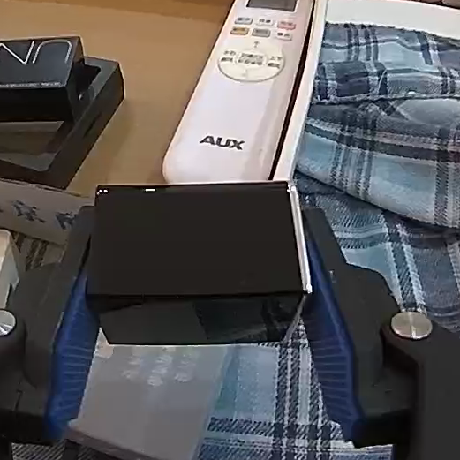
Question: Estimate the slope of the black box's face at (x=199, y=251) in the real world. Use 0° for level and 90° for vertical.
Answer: 4°

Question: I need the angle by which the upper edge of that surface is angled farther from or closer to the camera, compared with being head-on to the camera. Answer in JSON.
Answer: {"direction": "farther", "degrees": 29}

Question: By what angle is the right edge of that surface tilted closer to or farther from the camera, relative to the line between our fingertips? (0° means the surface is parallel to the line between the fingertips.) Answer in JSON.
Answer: {"direction": "closer", "degrees": 2}

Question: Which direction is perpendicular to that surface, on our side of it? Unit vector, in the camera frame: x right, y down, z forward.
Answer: x=0.01, y=-0.52, z=-0.85

